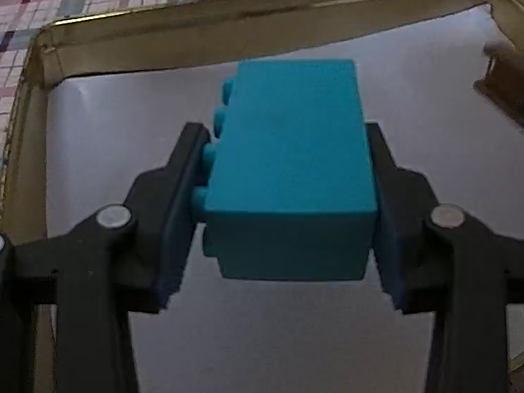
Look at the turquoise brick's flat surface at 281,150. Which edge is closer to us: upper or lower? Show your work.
Normal (right, down, forward): x=-0.08, y=-0.62, z=-0.78
Result: lower
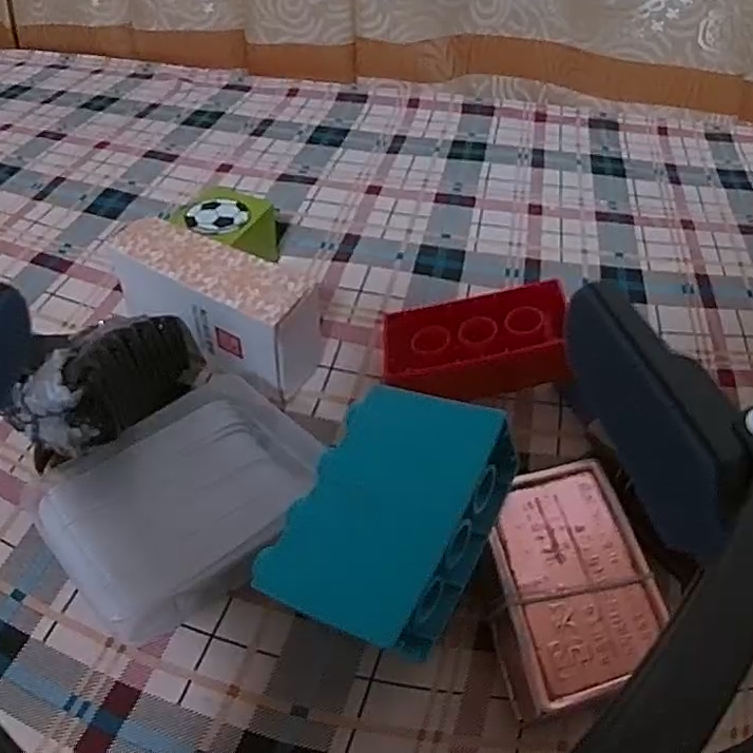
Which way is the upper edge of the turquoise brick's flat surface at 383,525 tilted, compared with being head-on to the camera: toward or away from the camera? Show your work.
Normal (right, down, forward): x=-0.29, y=-0.53, z=-0.80
Result: away
